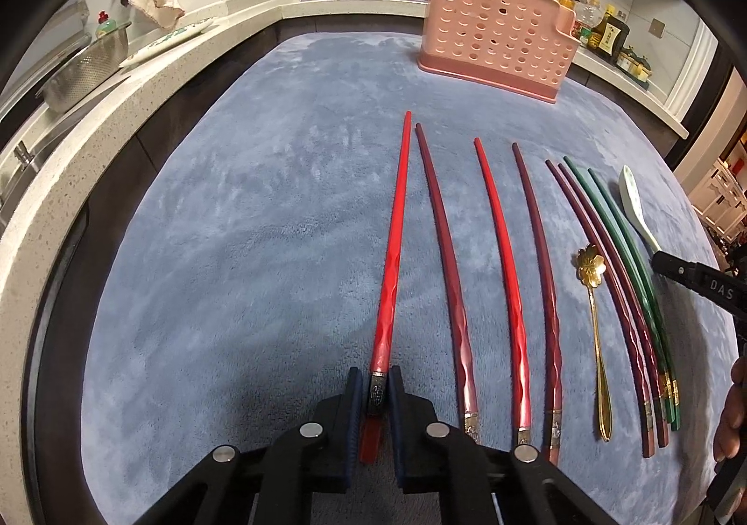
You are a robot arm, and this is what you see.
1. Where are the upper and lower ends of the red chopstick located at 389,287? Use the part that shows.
408,111 and 367,463
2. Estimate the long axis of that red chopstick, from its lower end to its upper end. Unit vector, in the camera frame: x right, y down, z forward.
[0.13, -0.85, 0.51]
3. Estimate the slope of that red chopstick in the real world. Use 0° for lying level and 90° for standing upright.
1 degree
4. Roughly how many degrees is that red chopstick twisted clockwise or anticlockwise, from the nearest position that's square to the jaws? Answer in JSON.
{"direction": "clockwise", "degrees": 9}
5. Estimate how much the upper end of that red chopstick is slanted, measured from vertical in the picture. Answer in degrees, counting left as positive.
-7
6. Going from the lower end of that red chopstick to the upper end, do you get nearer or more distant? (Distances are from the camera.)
More distant
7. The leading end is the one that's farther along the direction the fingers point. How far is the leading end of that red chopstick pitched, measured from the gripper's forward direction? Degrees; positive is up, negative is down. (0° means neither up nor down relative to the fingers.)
51
